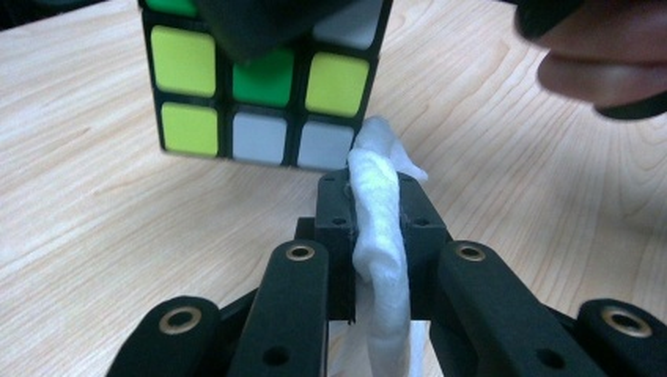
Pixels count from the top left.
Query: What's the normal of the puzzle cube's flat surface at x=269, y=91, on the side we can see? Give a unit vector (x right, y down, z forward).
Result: (0.04, 0.63, -0.78)
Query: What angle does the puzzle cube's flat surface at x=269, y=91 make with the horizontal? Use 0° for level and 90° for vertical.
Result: 80°
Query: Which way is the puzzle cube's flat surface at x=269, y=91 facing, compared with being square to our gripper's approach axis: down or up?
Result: down
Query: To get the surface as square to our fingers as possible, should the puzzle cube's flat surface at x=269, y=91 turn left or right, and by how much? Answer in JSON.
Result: {"turn": "left", "degrees": 3}
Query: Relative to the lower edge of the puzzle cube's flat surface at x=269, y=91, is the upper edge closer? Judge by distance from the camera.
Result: yes
